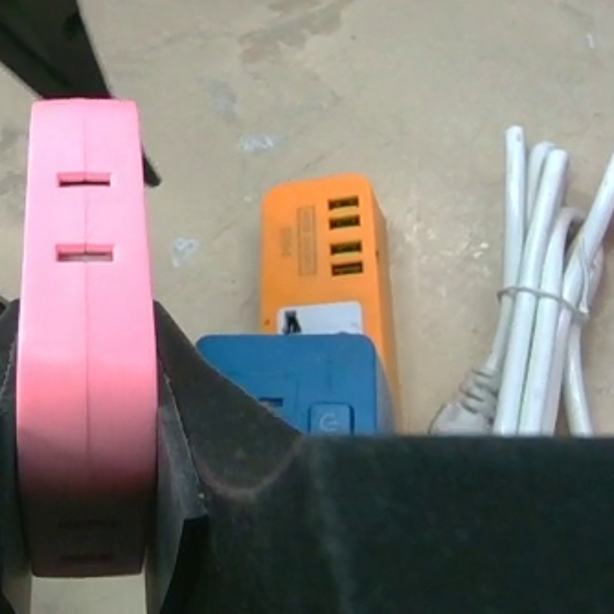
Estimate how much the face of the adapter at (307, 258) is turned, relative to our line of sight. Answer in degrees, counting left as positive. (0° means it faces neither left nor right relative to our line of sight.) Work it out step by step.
Normal (right, down, forward): [-0.22, -0.40, -0.89]
Result: 15
